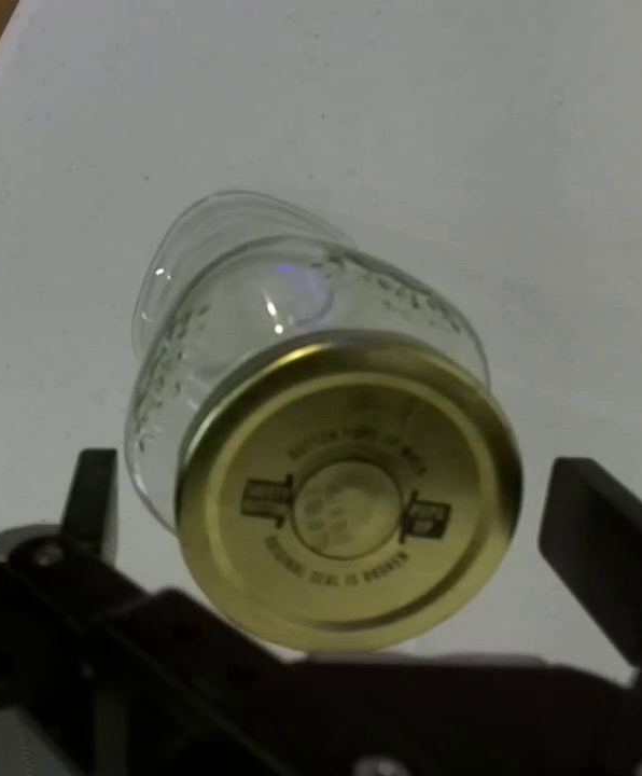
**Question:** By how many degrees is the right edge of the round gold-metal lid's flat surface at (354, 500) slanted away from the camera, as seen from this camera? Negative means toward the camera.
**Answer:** 13

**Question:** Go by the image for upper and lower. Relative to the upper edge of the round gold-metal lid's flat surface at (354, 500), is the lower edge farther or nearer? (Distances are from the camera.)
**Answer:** Farther.

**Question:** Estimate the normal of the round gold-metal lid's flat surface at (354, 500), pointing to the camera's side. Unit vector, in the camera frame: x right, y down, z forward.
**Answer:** (0.17, 0.36, -0.92)

